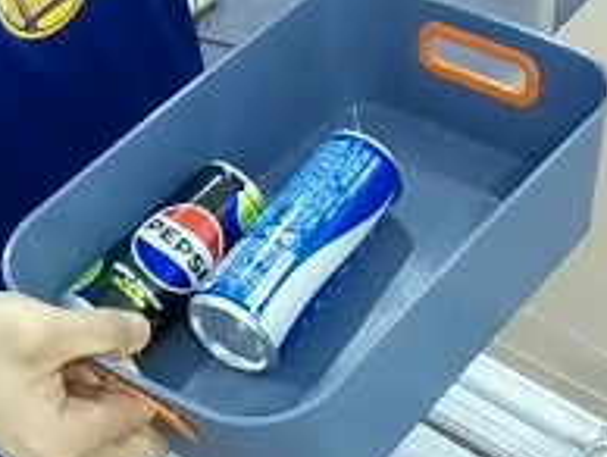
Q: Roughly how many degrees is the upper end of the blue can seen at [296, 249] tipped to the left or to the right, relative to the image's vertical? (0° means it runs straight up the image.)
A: to the right by 38 degrees
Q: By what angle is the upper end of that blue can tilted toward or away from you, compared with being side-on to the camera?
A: away from me by 29 degrees
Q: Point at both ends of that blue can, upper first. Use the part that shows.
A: [380, 144] and [213, 356]
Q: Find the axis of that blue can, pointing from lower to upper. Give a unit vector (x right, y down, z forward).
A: [0.54, -0.68, 0.50]
